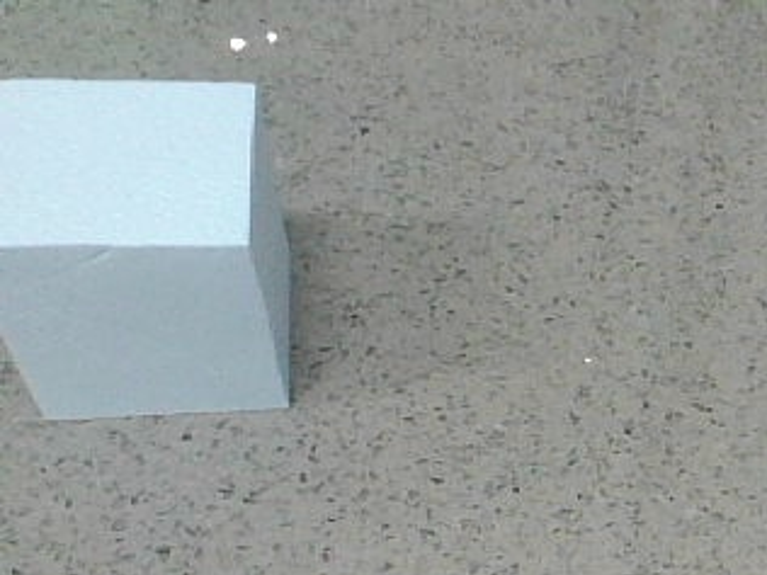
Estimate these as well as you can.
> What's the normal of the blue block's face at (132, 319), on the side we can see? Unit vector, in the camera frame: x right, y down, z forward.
[0.02, 0.71, -0.70]
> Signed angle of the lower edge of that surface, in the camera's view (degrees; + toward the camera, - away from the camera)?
-47
